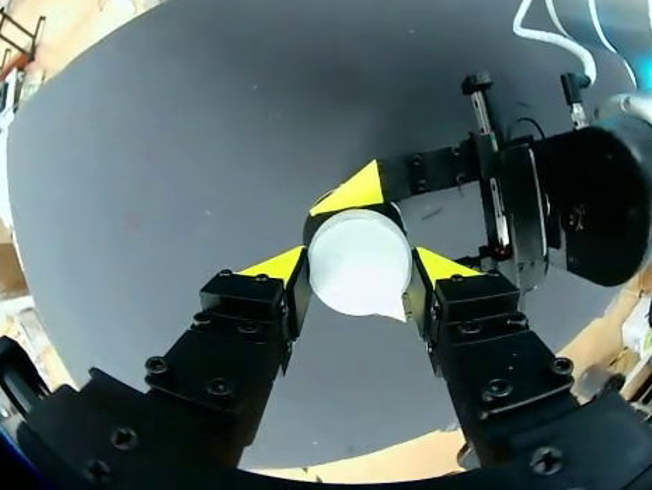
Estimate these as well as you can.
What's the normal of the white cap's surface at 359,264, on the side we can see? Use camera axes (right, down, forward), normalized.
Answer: x=-0.16, y=0.12, z=-0.98
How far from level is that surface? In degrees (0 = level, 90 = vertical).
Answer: 8 deg
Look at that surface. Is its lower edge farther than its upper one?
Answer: yes
